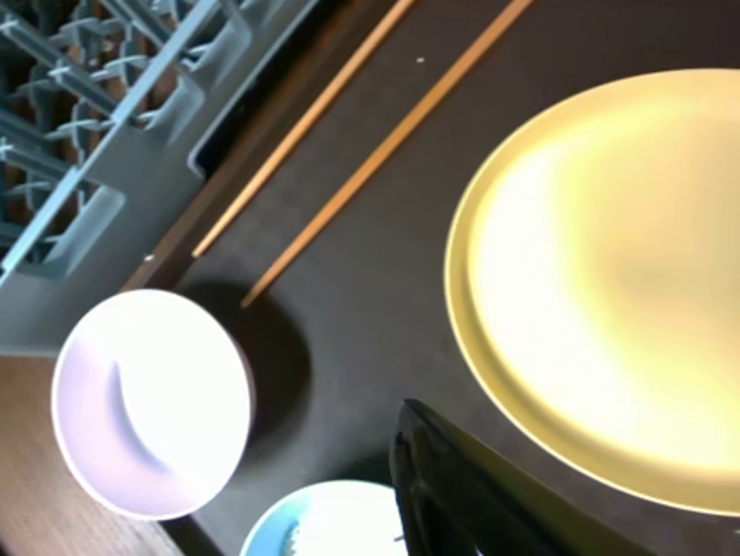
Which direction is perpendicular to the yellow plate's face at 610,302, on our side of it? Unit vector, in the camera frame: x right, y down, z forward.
(-0.10, -0.09, -0.99)

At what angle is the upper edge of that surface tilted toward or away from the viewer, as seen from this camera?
Away by 3°

